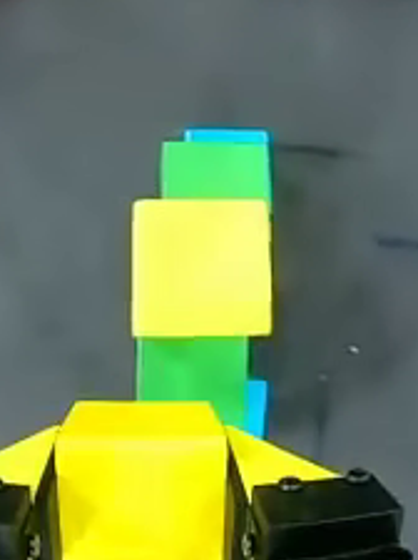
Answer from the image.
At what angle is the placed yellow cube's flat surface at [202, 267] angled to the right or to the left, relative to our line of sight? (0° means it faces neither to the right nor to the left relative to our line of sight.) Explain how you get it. Normal (right, down, forward): [0.10, -0.10, -0.99]
Result: 5° right.
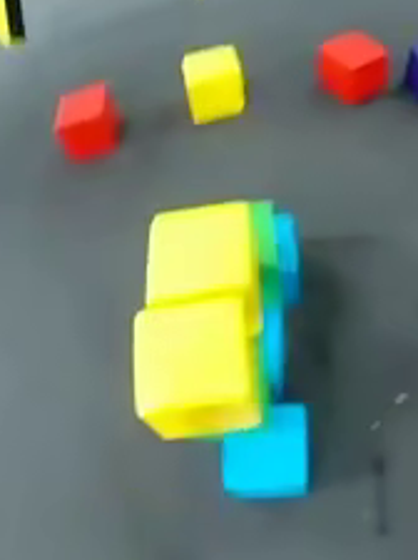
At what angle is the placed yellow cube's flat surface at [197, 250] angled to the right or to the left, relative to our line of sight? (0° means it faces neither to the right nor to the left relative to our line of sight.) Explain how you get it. Normal (right, down, forward): [-0.18, -0.52, -0.84]
Result: 14° left.
